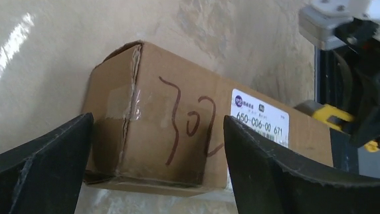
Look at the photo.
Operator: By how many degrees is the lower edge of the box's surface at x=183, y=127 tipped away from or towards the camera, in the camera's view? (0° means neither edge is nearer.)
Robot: Towards by 3 deg.
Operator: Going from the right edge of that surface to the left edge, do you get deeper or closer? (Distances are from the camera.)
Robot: Closer.
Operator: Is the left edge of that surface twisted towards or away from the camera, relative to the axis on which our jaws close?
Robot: Towards.
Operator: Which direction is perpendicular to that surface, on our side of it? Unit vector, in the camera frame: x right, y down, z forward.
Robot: x=0.65, y=-0.10, z=-0.75
